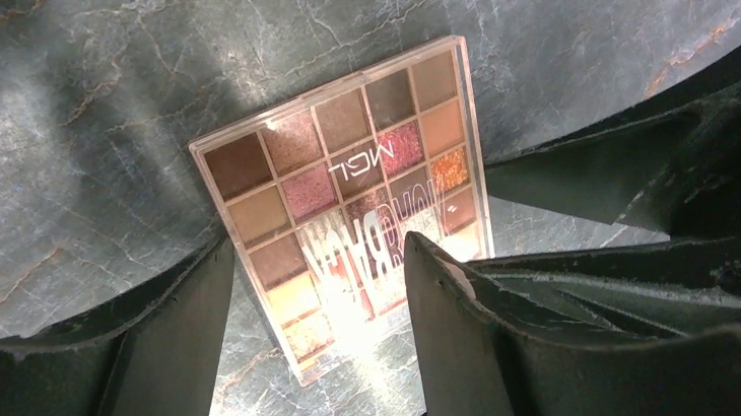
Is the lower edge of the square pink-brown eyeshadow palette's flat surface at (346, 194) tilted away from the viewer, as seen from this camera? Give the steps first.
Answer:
Normal (right, down, forward): [0.43, 0.36, -0.83]
Result: yes
